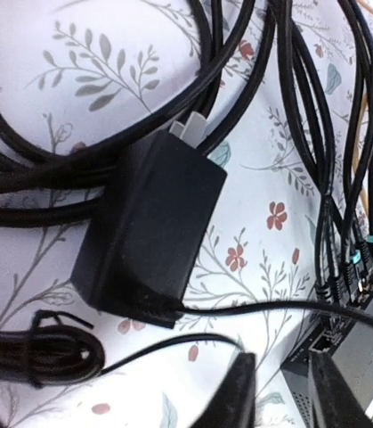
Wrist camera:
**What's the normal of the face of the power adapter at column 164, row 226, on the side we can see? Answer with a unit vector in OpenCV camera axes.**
[0.54, 0.08, -0.84]

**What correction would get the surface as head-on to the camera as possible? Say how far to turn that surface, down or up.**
Turn it up by 8 degrees.

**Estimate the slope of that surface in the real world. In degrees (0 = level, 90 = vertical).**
5 degrees.

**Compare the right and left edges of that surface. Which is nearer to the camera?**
Left.

